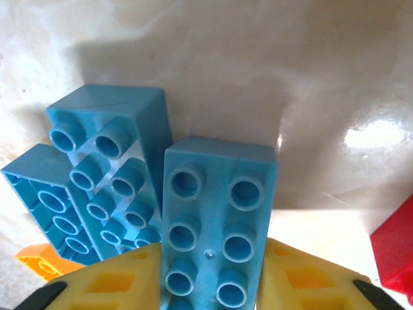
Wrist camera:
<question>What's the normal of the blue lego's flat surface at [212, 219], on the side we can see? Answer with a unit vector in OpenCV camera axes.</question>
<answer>x=-0.22, y=0.28, z=-0.94</answer>
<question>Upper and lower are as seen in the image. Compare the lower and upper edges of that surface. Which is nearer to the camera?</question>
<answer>Upper</answer>
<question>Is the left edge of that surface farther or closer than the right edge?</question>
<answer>Farther</answer>
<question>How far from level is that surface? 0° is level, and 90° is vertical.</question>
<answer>21°</answer>
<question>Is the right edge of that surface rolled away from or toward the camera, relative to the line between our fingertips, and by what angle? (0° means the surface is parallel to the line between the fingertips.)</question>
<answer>Toward by 13°</answer>
